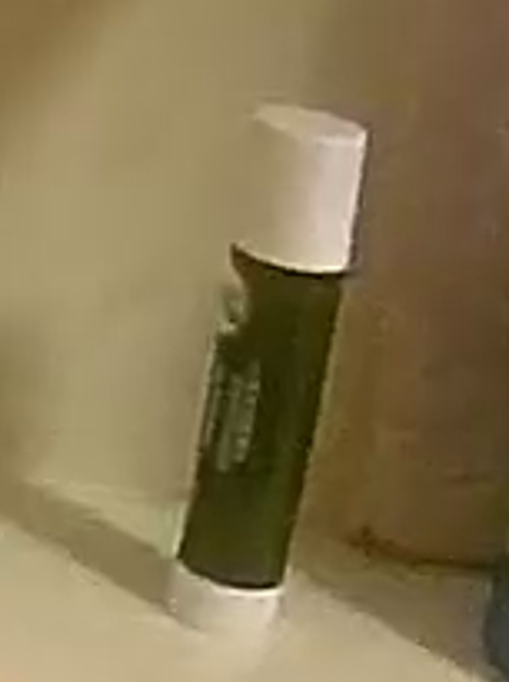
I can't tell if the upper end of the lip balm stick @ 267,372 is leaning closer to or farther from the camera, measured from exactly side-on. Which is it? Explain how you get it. Ends: upper 314,110; lower 212,632
Axis, lower to upper (right, down, forward): (0.20, -0.95, -0.24)
Result: Closer.
